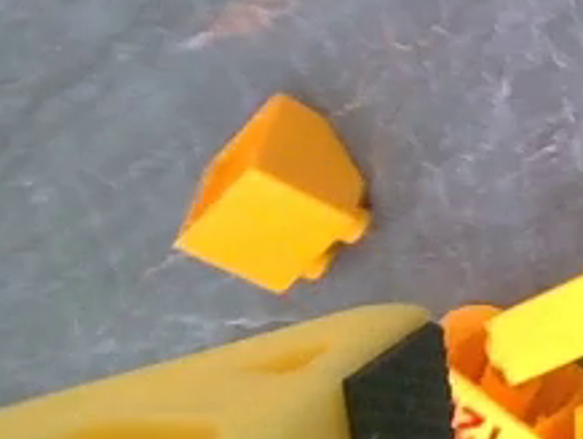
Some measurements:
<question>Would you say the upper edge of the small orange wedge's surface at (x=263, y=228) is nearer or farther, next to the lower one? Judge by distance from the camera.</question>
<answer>Nearer.</answer>
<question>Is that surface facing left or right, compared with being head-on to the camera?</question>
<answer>Left.</answer>
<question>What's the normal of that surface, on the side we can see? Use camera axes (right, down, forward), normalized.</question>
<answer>x=-0.21, y=0.65, z=-0.73</answer>
